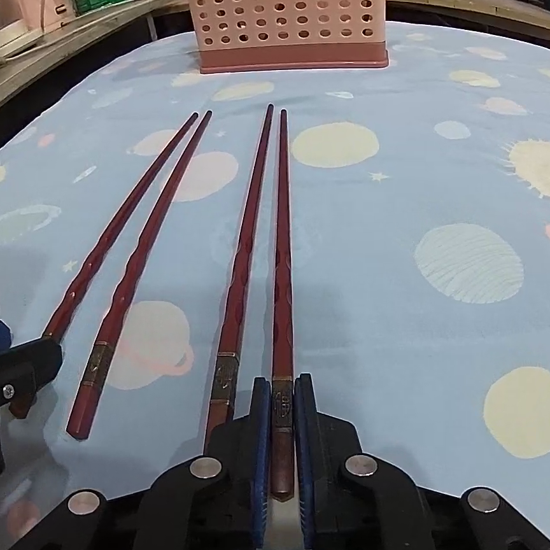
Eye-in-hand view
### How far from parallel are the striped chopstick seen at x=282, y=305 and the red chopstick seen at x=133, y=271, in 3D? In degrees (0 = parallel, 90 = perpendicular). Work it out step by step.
Ends: lower x=282, y=500; upper x=283, y=109
Axis, upper to lower (right, down, forward): x=-0.01, y=0.74, z=-0.67
Other ends: upper x=209, y=111; lower x=75, y=438
Other axis, lower to upper: x=0.09, y=-0.75, z=0.65
Result: 5 degrees

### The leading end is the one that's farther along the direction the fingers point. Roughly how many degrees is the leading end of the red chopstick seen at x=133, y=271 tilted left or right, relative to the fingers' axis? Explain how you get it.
Ends: upper x=209, y=111; lower x=75, y=438
Axis, lower to upper (right, down, forward): x=0.09, y=-0.75, z=0.65
Fingers: x=0.02, y=-0.21, z=0.98
Result: 6 degrees right

